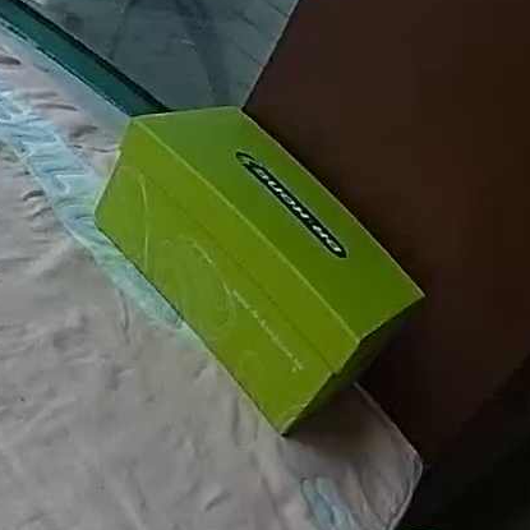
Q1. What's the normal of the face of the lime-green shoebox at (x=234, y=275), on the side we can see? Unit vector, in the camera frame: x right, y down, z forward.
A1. [-0.49, 0.18, -0.85]

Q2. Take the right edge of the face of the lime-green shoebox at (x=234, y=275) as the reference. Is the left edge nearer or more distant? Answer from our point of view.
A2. More distant.

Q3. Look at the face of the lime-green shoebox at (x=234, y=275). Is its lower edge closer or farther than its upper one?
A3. Farther.

